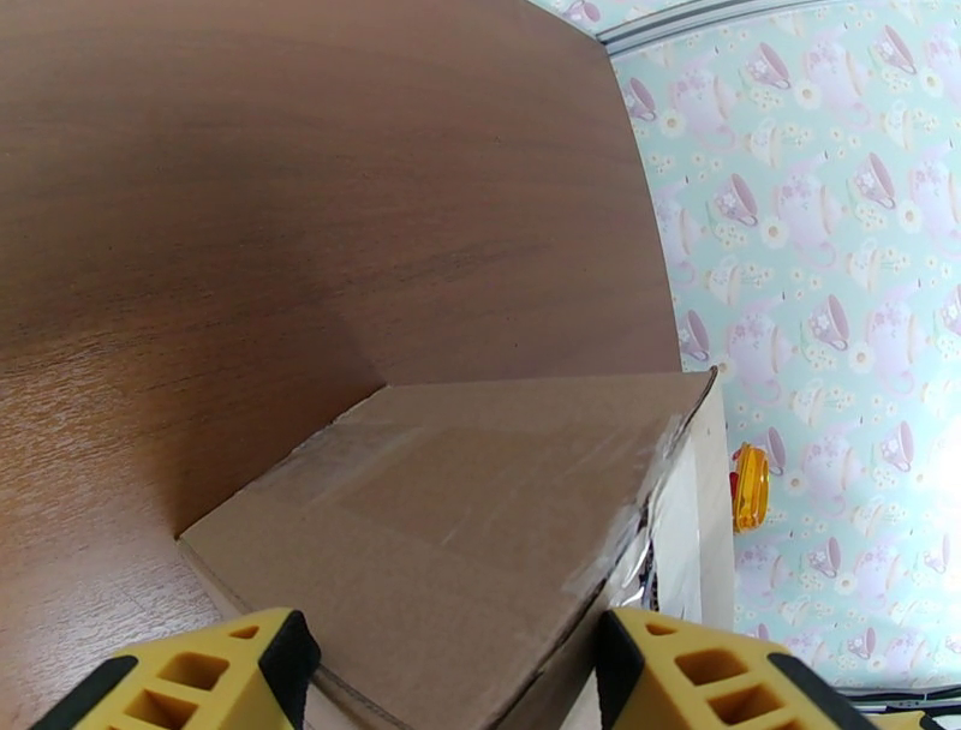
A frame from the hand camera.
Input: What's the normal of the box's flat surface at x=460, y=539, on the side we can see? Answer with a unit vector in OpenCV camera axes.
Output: x=-0.35, y=-0.88, z=-0.31
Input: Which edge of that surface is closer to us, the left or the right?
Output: right
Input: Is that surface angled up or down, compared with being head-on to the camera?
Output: up
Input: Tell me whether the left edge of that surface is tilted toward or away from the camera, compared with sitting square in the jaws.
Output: away
